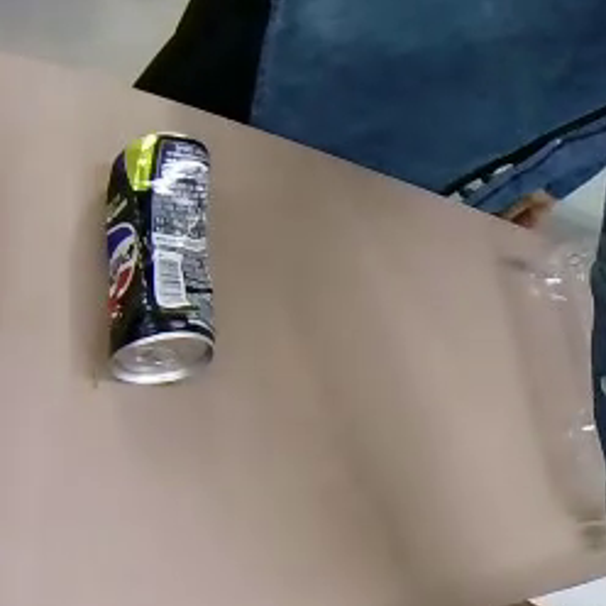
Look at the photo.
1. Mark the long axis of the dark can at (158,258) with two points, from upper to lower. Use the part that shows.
(159,132) and (166,383)
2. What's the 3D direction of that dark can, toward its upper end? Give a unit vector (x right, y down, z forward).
[-0.13, -0.92, 0.37]
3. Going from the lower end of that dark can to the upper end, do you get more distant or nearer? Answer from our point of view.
more distant
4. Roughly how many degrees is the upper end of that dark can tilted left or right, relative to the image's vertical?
left by 2 degrees
